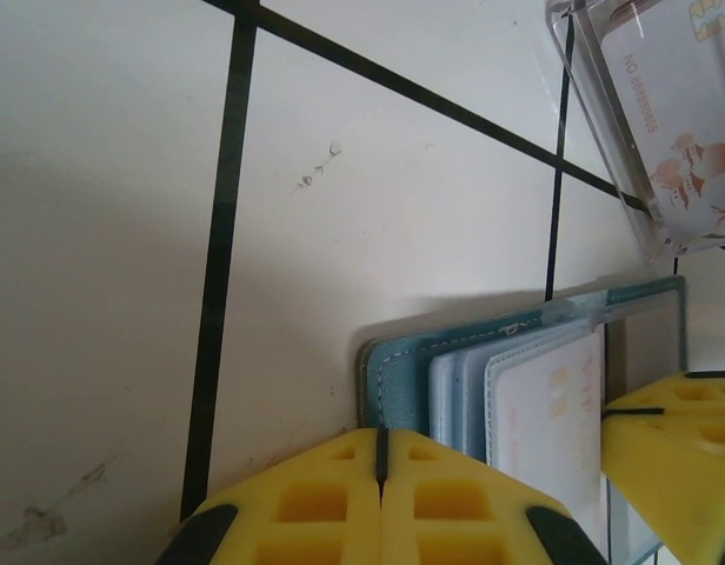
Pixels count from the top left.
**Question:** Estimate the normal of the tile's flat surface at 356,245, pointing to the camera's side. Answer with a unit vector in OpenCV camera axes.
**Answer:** [0.60, 0.02, -0.80]

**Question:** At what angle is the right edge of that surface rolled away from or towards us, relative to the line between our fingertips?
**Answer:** 39° away

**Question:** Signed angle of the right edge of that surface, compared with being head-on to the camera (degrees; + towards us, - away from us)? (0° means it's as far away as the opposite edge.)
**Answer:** -36

